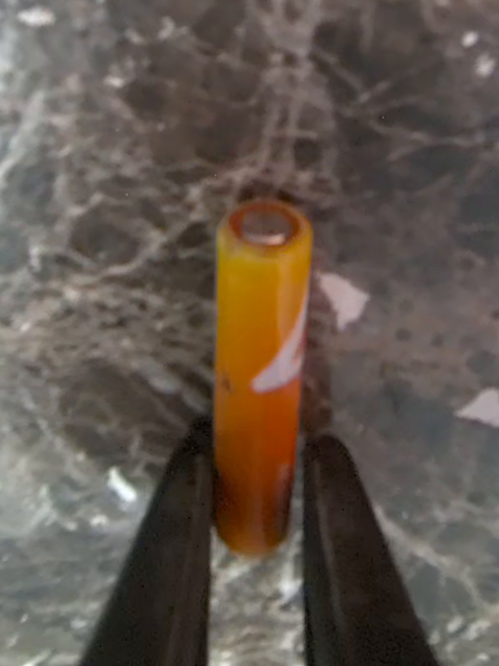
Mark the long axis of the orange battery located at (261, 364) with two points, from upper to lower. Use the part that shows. (267, 200) and (254, 554)
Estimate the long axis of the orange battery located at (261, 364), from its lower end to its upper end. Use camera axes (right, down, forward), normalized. [0.02, -0.78, -0.63]
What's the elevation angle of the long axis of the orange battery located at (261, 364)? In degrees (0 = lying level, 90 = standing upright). 2 degrees.
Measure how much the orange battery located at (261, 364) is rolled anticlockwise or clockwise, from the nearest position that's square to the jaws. Clockwise by 2 degrees.
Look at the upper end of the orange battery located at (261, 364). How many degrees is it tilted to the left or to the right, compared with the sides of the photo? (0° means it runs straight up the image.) Right by 2 degrees.
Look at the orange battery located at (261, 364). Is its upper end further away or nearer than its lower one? Nearer.
